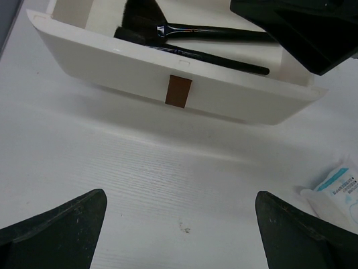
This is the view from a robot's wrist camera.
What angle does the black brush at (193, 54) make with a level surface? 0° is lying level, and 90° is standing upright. 1 deg.
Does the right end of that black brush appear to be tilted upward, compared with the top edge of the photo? No.
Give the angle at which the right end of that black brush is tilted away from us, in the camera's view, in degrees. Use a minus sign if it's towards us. 4
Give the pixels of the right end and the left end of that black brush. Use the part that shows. (268, 73) and (114, 34)
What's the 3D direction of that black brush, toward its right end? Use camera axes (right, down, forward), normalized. [0.98, 0.20, 0.07]
